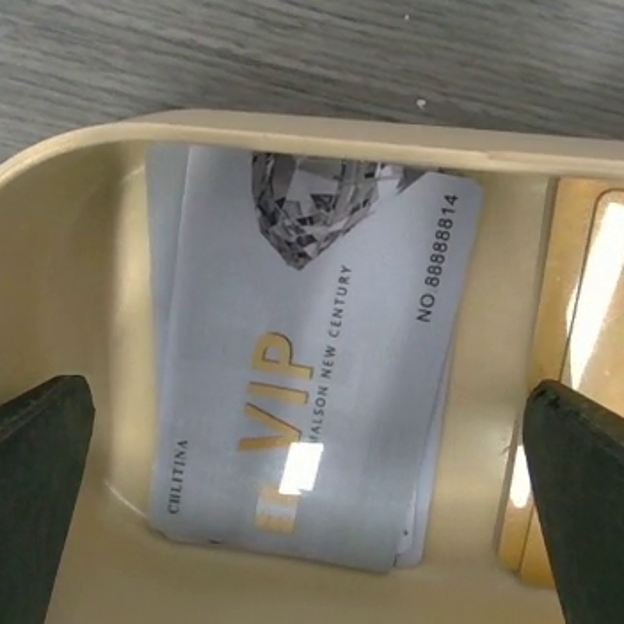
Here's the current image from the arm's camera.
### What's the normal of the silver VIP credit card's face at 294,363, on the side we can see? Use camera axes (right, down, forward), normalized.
x=-0.06, y=0.29, z=-0.95

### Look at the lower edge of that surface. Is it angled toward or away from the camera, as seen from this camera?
away

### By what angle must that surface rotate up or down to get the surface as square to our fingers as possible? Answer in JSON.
{"turn": "down", "degrees": 34}

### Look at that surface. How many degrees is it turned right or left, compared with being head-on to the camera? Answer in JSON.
{"direction": "left", "degrees": 5}

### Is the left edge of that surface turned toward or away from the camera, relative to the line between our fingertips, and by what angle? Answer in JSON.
{"direction": "away", "degrees": 4}

